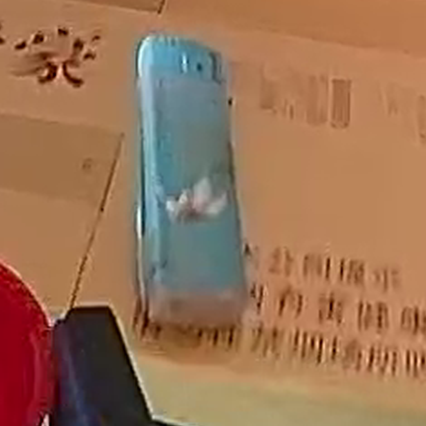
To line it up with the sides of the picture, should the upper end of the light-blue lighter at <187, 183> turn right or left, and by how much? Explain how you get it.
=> Ends: upper <179, 34>; lower <192, 332>
Result: turn it 3° right
